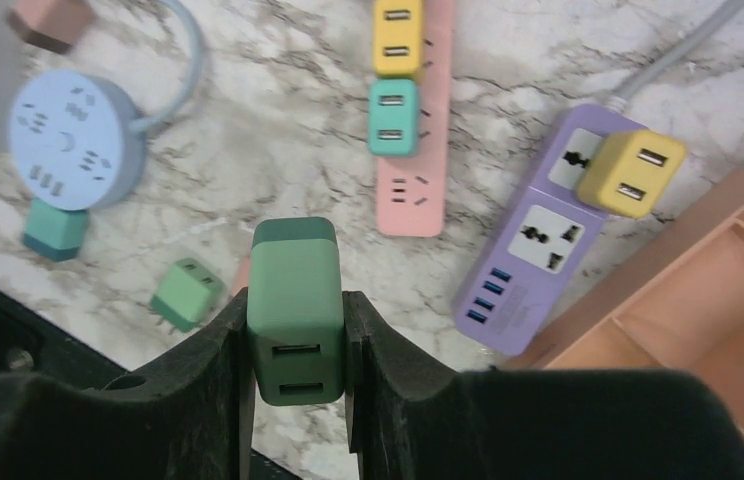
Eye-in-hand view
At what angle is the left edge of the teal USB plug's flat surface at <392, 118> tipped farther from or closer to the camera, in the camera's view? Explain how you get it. Normal (right, down, forward): x=-0.16, y=0.17, z=-0.97
Result: 7 degrees farther
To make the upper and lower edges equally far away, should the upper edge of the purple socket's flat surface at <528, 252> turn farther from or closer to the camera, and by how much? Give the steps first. Normal (right, down, forward): x=-0.15, y=0.15, z=-0.98
Result: turn it 10 degrees farther from the camera
